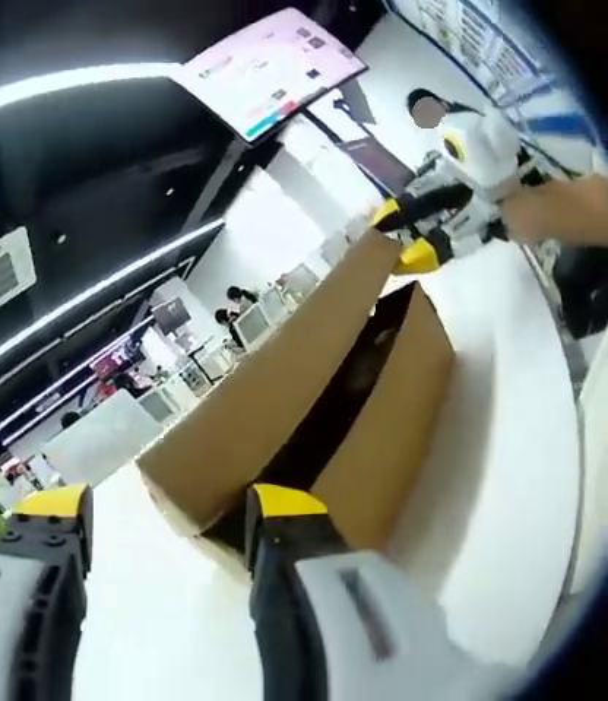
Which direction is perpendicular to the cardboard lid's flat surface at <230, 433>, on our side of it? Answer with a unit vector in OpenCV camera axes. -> [0.52, -0.51, -0.68]
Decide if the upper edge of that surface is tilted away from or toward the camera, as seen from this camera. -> away
